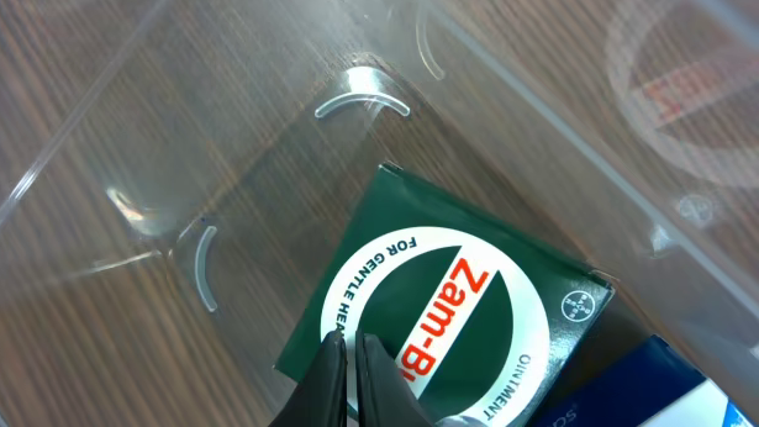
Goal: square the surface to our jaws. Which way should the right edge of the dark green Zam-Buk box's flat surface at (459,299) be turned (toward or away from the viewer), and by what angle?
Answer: Turn it away from the viewer by 11 deg.
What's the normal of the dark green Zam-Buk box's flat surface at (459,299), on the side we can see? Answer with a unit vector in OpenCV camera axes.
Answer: [-0.16, 0.05, -0.99]
